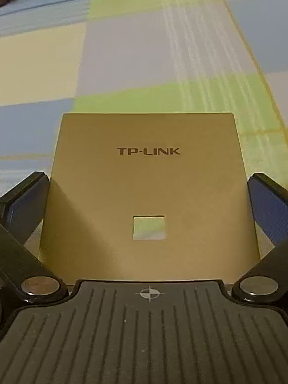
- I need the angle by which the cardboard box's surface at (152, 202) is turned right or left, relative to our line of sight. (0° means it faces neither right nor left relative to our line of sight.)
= 1° right.
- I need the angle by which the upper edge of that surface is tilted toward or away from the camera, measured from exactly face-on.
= 27° away.
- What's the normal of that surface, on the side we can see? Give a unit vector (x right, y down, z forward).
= (0.00, -0.49, -0.87)
